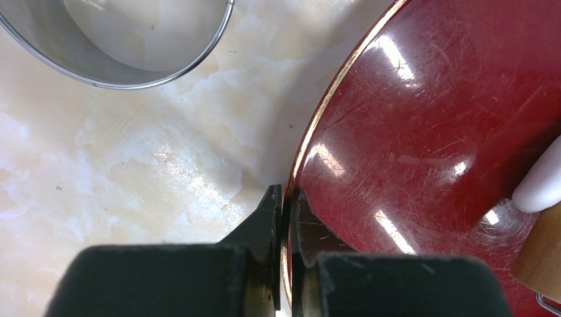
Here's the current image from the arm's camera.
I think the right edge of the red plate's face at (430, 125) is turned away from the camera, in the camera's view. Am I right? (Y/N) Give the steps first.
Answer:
Normal (right, down, forward): [0.10, 0.34, -0.93]
Result: Y
